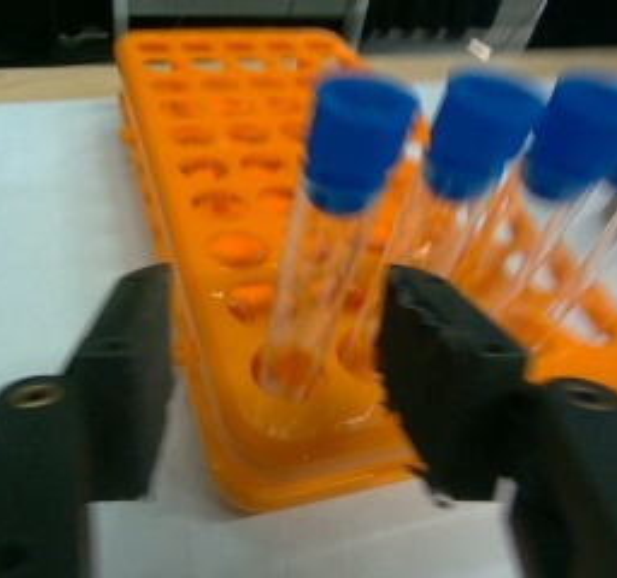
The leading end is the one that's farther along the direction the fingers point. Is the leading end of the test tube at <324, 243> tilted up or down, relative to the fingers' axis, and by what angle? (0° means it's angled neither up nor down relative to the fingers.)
Down by 63 degrees.
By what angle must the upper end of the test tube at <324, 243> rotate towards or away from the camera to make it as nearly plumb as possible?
Turn it away from the camera by 1 degree.
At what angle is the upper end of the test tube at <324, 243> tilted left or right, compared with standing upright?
0 degrees.
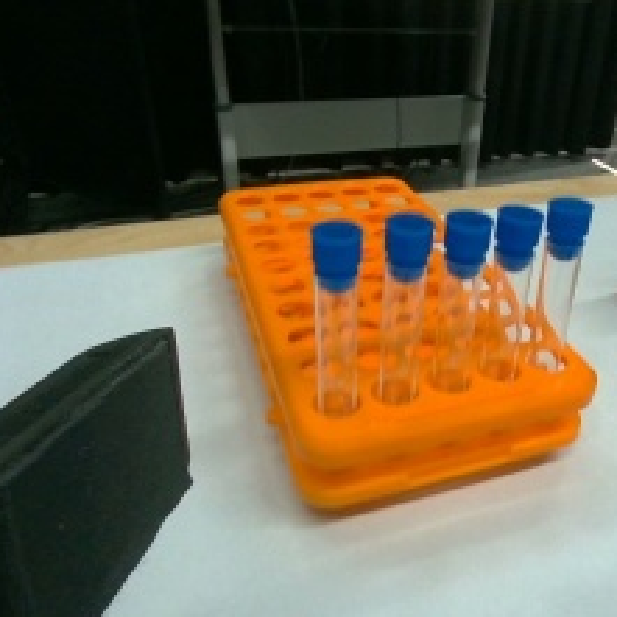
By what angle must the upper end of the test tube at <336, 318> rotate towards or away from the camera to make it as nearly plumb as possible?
Turn it away from the camera by 1 degree.
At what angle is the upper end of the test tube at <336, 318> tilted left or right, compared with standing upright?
0 degrees.
